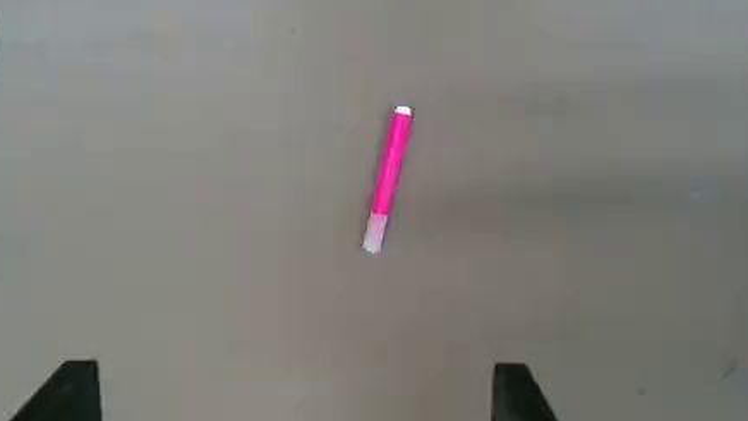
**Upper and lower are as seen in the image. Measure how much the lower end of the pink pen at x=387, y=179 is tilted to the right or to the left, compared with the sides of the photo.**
left by 13 degrees

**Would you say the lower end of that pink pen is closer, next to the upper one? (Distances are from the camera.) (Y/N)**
N

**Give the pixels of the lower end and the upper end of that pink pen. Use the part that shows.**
x=370, y=252 and x=405, y=106

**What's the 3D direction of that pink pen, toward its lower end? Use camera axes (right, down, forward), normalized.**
(-0.23, 0.95, 0.23)

